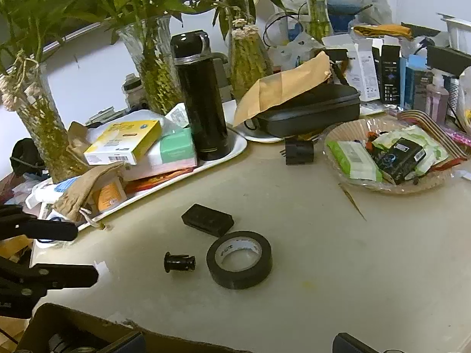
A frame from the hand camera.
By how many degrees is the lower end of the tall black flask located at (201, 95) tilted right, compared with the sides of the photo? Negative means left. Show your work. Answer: Ends: lower (216, 159); upper (187, 32)
Result: 13
